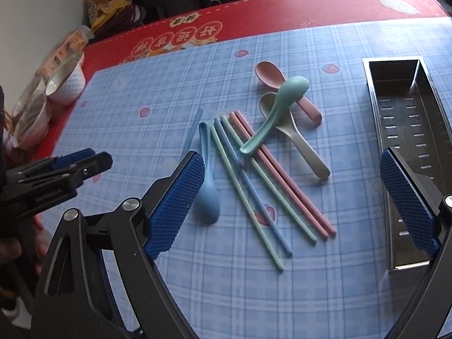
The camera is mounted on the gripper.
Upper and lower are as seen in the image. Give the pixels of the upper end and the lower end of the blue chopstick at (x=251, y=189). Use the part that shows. (x=214, y=118) and (x=292, y=255)
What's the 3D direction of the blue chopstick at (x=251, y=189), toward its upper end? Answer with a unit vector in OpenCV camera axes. [-0.35, -0.76, 0.55]
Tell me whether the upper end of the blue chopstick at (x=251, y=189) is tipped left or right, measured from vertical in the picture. Left.
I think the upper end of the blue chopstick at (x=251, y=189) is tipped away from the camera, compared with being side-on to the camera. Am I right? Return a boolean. True
